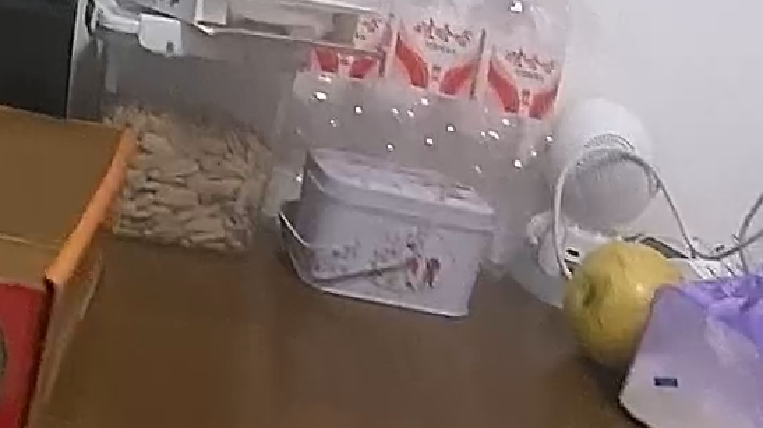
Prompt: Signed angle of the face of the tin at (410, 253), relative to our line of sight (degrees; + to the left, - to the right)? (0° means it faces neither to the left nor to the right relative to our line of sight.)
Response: -21

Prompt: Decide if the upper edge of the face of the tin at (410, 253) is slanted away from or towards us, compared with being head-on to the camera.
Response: Towards

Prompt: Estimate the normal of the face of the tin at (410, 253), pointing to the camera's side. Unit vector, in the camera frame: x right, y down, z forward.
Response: x=0.31, y=0.25, z=-0.92

